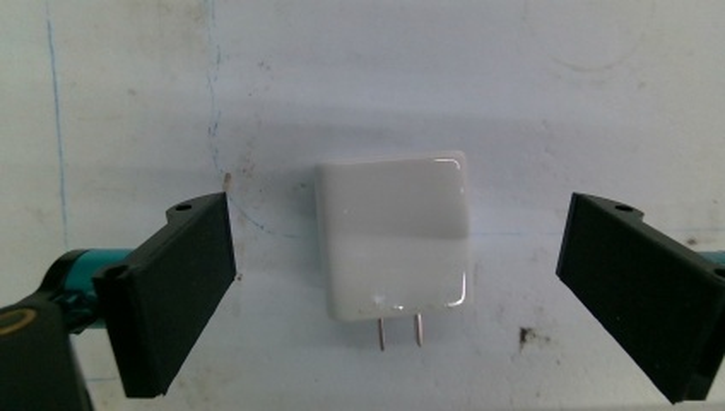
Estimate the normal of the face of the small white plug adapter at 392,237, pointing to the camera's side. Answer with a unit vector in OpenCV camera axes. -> [0.02, 0.06, -1.00]
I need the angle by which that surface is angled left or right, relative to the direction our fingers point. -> Right by 1 degree.
